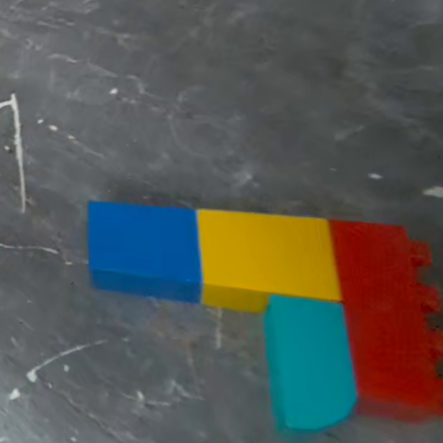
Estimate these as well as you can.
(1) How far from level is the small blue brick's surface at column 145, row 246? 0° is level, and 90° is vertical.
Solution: 3°
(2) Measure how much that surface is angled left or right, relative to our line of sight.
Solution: right by 1°
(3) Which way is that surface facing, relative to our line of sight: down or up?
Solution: up
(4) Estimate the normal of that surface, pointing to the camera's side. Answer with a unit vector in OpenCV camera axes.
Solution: x=0.07, y=-0.41, z=-0.91
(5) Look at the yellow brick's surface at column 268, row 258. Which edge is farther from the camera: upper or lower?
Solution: upper
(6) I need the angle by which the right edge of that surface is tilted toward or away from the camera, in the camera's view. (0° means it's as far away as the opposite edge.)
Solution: away by 8°
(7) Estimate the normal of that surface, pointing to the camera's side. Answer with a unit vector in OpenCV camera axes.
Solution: x=0.09, y=-0.41, z=-0.91
